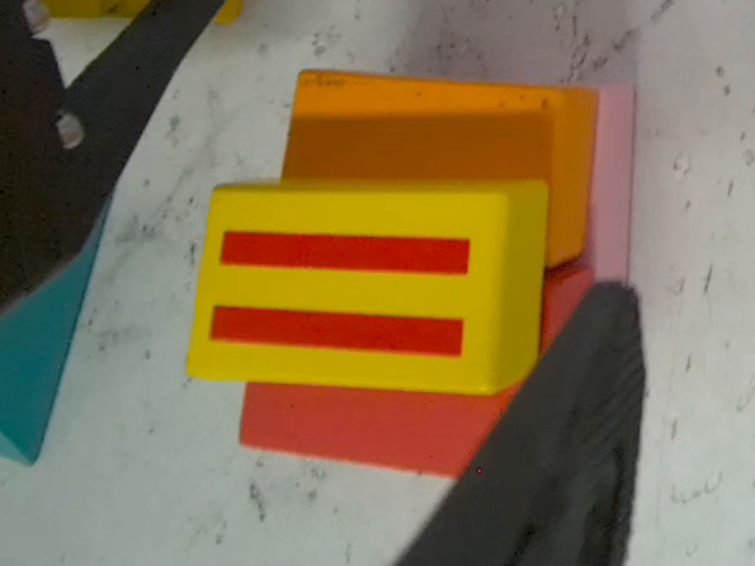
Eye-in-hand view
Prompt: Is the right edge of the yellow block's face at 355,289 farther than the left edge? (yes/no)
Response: No

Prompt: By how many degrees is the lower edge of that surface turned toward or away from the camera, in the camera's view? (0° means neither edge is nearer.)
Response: Away by 10°

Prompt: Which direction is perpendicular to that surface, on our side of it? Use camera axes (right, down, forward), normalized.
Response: (-0.61, 0.14, -0.78)

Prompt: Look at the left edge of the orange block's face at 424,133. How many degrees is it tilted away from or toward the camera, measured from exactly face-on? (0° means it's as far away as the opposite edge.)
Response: Away by 36°

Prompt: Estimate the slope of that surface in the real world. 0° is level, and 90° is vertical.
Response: 3°

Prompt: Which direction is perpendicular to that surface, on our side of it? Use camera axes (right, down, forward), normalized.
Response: (-0.61, 0.10, -0.79)

